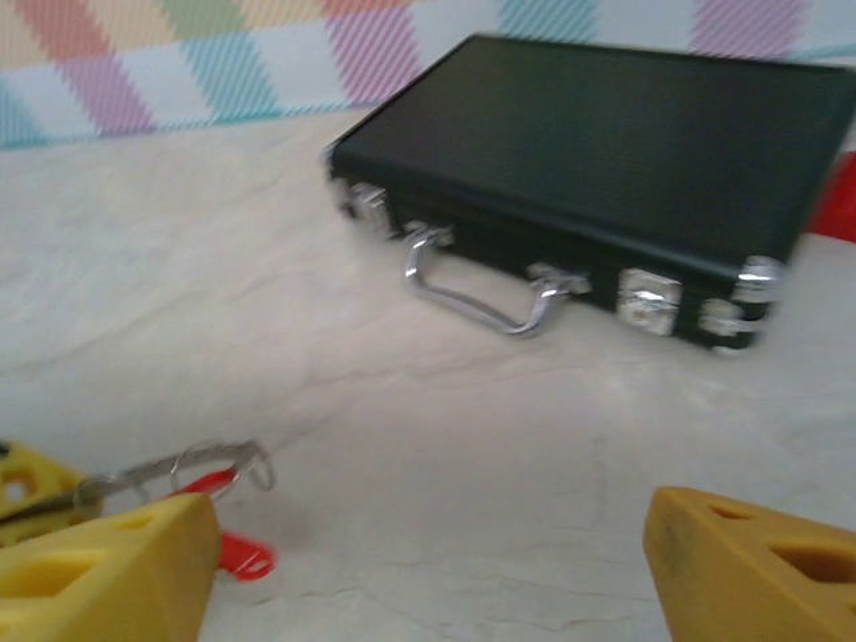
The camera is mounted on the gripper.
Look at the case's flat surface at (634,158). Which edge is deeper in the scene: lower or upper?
Upper
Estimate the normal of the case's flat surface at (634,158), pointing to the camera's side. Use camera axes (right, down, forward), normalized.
[-0.19, -0.64, -0.75]
